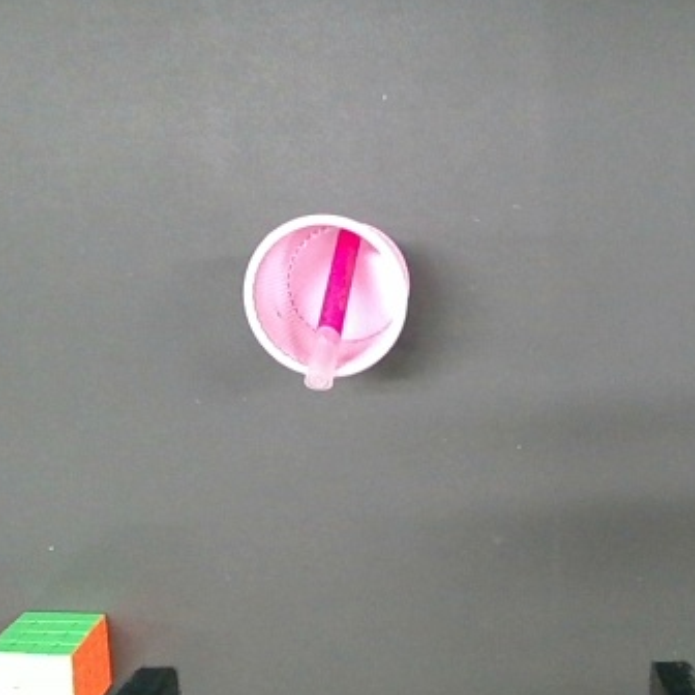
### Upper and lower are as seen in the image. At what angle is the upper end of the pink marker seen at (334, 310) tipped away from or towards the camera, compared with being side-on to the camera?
Away from the camera by 42°.

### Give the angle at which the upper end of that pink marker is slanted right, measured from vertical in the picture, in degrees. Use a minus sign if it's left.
12

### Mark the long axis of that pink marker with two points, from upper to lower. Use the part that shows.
(350, 229) and (317, 390)

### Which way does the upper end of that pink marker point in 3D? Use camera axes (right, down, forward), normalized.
(0.14, -0.76, 0.64)

